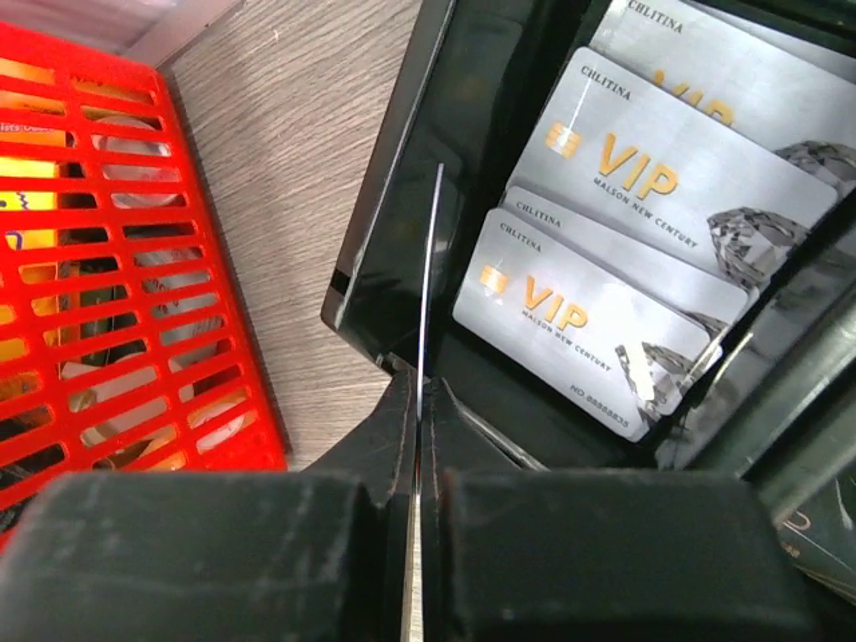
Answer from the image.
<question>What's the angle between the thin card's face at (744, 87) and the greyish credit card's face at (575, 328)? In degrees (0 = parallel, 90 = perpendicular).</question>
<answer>2°</answer>
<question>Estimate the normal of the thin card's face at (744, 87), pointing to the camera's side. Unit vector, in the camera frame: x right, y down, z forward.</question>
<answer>x=-0.53, y=0.25, z=-0.81</answer>
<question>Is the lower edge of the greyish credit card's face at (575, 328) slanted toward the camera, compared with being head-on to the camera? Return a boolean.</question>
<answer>false</answer>
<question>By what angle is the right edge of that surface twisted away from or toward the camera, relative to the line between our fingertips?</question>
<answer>32° toward the camera</answer>
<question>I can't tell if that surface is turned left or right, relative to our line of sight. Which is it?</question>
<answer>left</answer>
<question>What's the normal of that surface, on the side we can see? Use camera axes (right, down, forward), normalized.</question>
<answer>x=-0.53, y=0.29, z=-0.80</answer>
